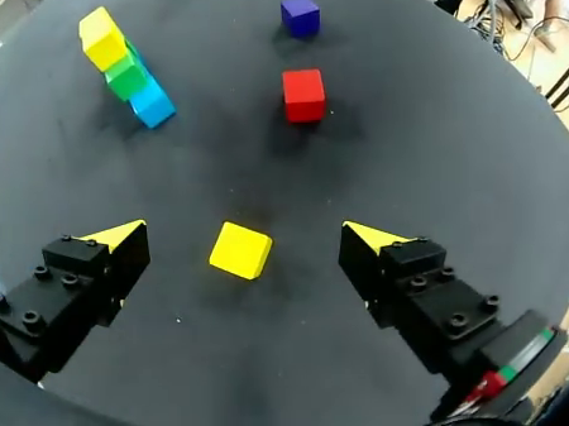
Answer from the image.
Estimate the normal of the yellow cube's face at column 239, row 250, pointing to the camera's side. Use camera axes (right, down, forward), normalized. [-0.06, -0.17, -0.98]
